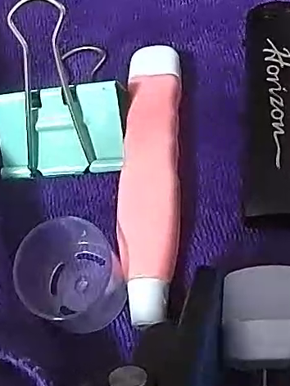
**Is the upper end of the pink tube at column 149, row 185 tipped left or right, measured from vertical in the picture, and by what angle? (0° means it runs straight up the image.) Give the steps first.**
Ends: upper column 155, row 44; lower column 149, row 326
Result: 1° right.

